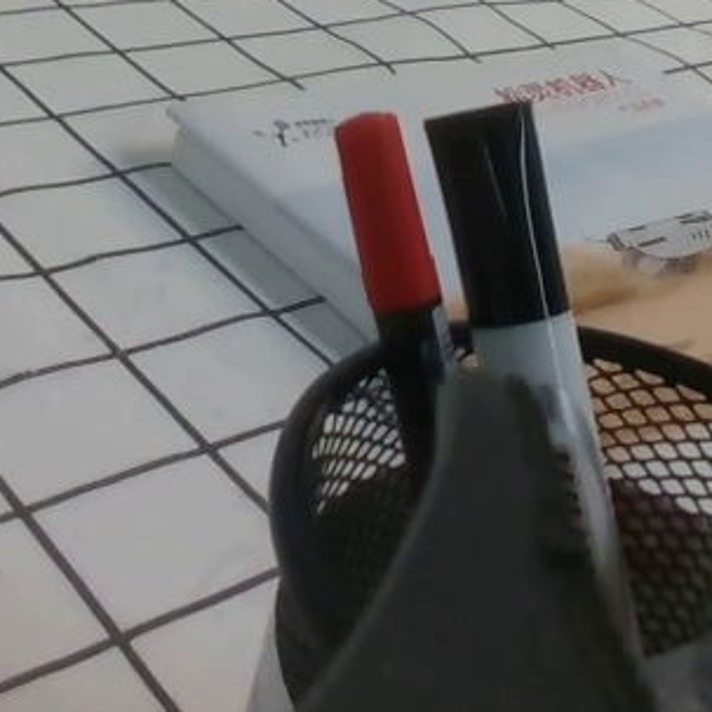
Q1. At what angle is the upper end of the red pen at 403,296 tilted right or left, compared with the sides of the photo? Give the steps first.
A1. Ends: upper 372,112; lower 435,487
Result: 9 deg left

